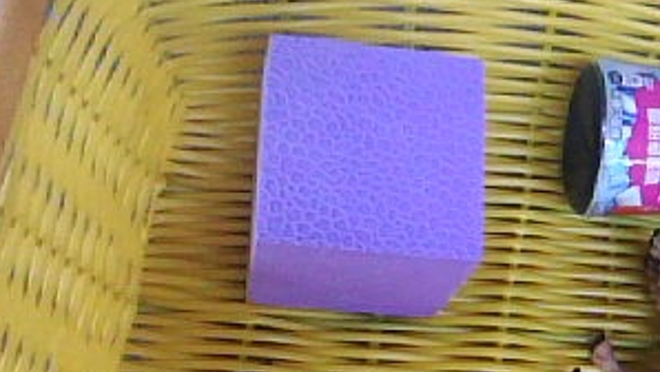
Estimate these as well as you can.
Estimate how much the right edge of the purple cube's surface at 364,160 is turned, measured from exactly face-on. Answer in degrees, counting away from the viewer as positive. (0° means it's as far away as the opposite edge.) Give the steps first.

Normal (right, down, forward): x=0.09, y=-0.40, z=-0.91
Result: 8

